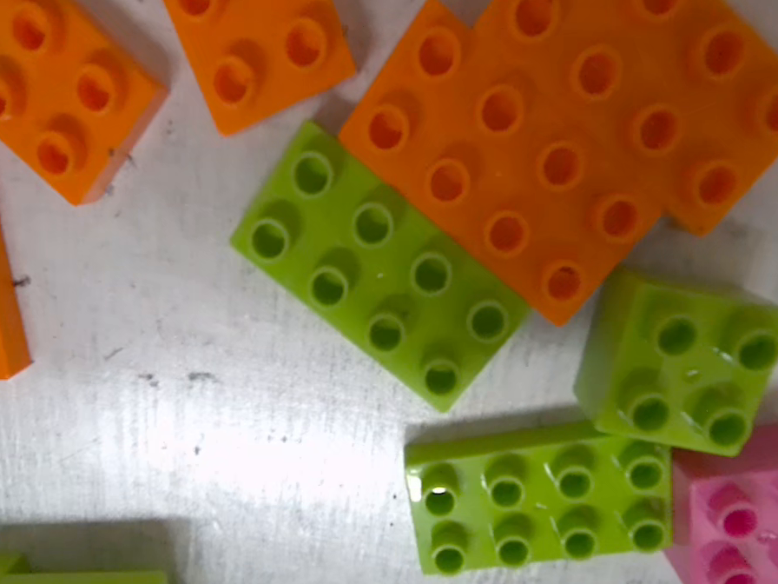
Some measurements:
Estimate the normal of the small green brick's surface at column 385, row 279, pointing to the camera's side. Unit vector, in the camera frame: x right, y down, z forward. [-0.05, 0.18, -0.98]
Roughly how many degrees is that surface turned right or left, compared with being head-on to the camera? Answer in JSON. {"direction": "left", "degrees": 3}
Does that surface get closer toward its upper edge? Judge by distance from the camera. yep
